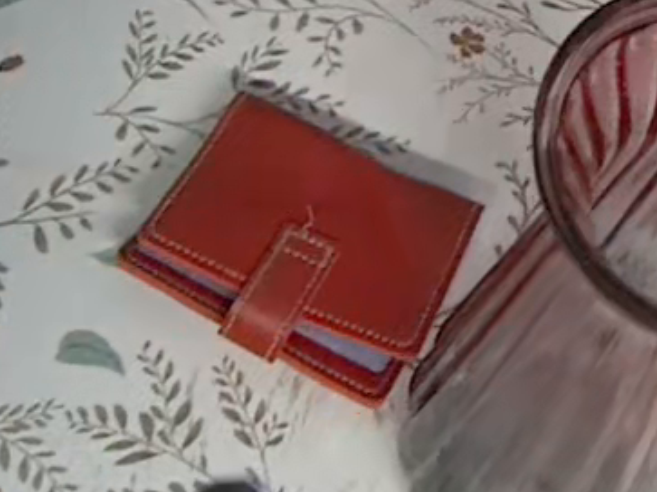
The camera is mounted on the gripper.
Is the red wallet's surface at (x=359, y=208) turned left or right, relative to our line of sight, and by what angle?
7° right
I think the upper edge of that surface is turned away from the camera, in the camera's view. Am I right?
yes
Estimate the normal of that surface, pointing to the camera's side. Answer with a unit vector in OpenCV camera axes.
(0.09, -0.46, -0.88)
